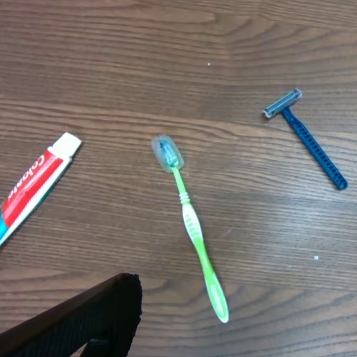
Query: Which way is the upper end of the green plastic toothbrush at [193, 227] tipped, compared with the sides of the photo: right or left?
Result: Left
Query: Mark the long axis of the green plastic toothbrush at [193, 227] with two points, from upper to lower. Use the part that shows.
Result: [163, 133] and [225, 322]
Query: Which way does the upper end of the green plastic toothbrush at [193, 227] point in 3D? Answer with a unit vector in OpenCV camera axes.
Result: x=-0.29, y=-0.94, z=0.20
